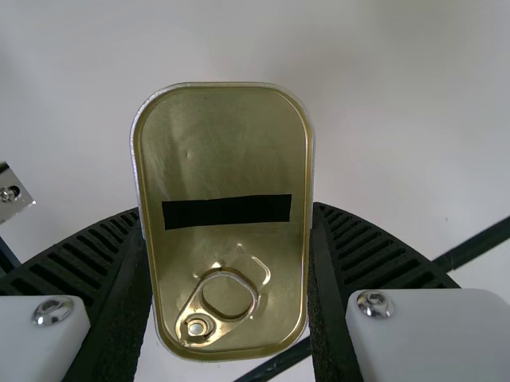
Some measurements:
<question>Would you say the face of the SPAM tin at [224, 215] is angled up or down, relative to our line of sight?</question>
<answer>Down.</answer>
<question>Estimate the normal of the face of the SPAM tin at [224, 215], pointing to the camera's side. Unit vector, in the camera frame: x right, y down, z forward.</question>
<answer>(0.10, 0.19, -0.98)</answer>
